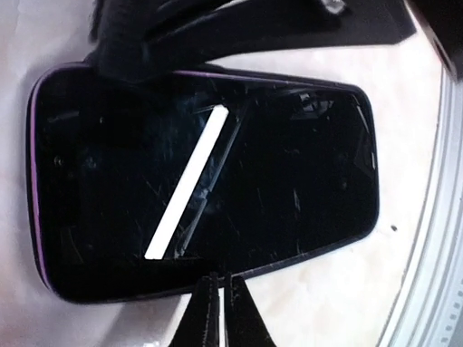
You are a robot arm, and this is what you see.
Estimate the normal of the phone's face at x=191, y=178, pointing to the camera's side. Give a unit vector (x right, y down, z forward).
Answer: [0.51, 0.01, -0.86]
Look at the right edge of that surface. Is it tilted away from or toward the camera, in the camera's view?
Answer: Away from the camera.
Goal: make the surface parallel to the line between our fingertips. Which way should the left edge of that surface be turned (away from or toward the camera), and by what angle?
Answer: Turn it away from the camera by 28°.
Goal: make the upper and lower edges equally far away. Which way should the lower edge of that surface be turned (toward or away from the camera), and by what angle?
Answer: Turn it toward the camera by 2°.
